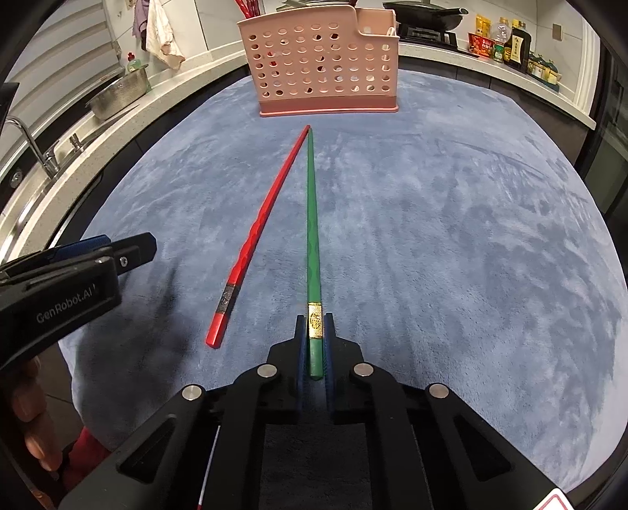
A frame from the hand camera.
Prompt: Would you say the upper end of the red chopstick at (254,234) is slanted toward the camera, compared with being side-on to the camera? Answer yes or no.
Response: no

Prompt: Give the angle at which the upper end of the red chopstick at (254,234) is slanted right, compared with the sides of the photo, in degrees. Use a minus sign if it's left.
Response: 24

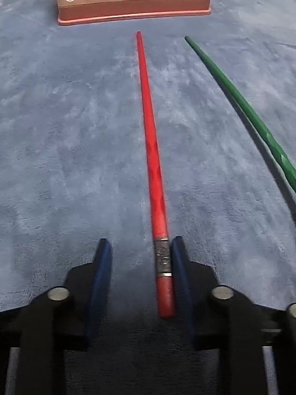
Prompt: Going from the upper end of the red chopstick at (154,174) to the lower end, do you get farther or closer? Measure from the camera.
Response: closer

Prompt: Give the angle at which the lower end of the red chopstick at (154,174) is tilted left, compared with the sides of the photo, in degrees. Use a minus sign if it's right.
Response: -6

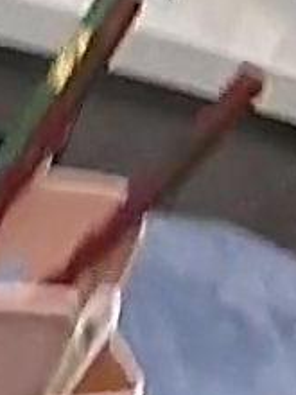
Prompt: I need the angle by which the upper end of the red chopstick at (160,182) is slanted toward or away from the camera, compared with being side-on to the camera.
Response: 7° toward the camera

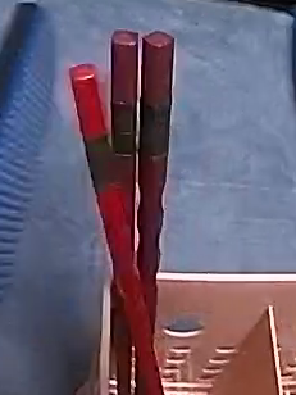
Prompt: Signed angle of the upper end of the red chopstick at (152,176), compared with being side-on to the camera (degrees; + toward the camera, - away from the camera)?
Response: 41

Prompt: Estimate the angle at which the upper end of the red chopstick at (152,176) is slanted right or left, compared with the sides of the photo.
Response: 3° right

